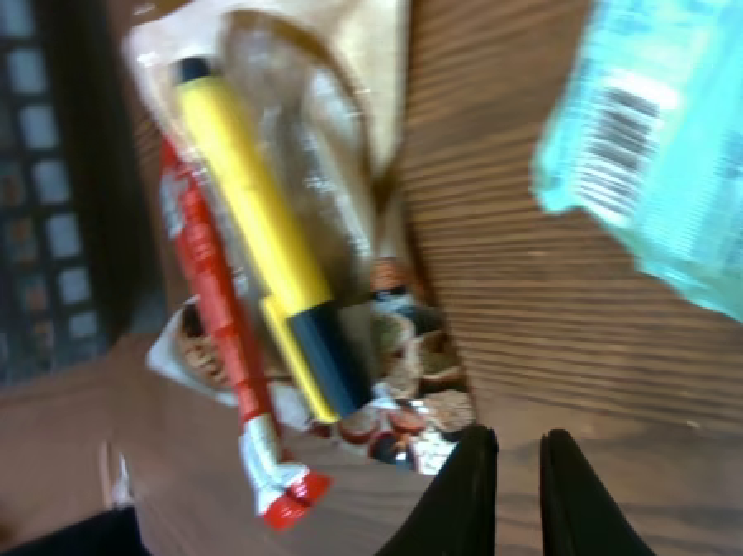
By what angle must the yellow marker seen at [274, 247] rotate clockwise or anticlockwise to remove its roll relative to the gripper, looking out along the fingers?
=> turn it 27° clockwise
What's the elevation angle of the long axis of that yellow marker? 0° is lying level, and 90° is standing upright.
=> 7°
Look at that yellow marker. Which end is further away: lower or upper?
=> upper
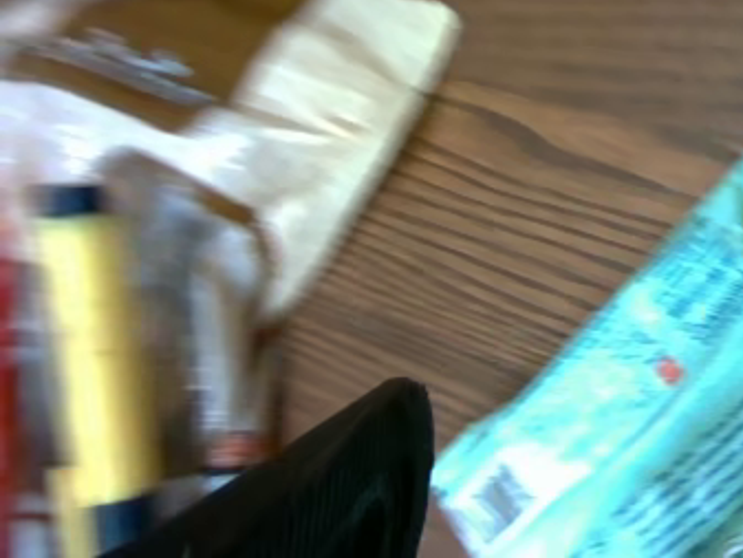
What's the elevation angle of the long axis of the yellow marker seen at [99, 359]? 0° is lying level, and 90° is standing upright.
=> 9°
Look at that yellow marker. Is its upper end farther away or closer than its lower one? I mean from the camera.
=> closer
